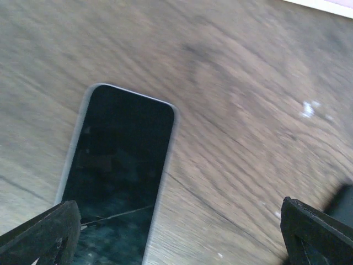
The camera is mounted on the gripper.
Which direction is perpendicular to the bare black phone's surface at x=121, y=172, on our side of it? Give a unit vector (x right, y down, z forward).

[0.30, -0.03, -0.95]

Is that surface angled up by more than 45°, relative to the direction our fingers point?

no

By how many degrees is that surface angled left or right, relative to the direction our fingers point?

20° right

